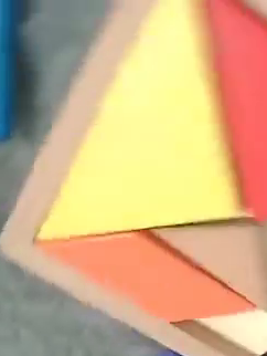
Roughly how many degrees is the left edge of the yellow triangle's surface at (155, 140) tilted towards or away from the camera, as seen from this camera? Away by 23 degrees.
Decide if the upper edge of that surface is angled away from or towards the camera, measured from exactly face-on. Towards.
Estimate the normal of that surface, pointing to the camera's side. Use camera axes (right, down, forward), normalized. [-0.42, 0.27, -0.87]
